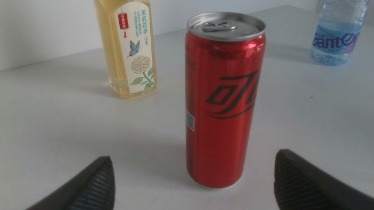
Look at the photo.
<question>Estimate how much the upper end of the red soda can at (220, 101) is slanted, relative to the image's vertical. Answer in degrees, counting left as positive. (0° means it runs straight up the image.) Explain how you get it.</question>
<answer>Ends: upper (226, 12); lower (215, 188)
Result: -3</answer>
